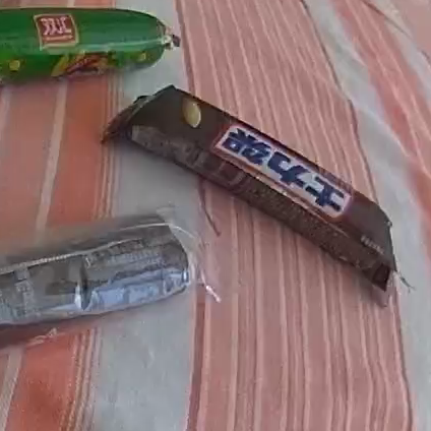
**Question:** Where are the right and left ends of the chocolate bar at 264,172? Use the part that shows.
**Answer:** 399,265 and 118,95

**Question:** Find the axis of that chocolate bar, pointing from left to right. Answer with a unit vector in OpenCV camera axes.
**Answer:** [0.88, 0.45, 0.16]

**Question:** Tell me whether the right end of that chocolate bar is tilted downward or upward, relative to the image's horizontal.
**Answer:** down

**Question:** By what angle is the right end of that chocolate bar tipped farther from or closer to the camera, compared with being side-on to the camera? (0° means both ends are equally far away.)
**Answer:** farther by 12°

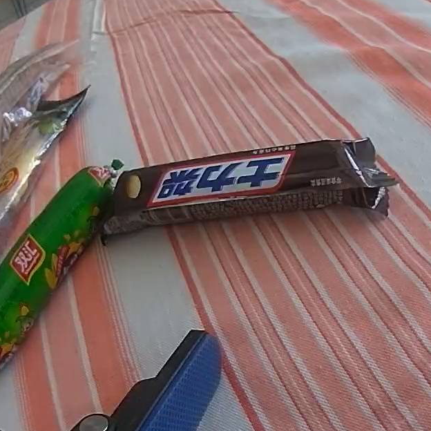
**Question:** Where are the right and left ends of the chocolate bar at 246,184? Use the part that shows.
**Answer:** 394,165 and 99,208

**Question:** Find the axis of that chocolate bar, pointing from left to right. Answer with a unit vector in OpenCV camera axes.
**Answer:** [0.95, -0.13, -0.29]

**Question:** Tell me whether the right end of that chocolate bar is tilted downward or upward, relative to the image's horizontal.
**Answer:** up

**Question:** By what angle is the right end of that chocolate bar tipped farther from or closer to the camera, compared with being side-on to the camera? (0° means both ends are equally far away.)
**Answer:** closer by 14°

